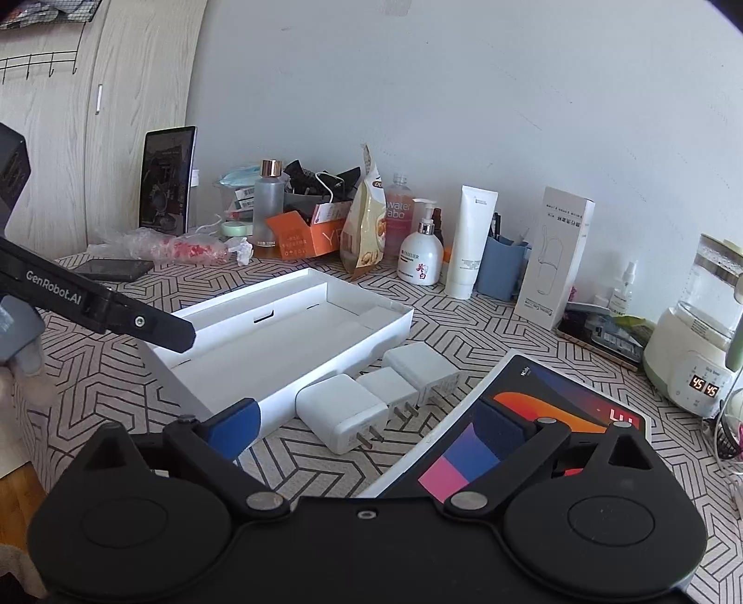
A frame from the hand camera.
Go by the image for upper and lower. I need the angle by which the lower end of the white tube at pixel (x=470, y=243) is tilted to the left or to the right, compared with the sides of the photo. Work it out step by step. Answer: Ends: lower (x=456, y=298); upper (x=482, y=188)
Result: Left by 13°
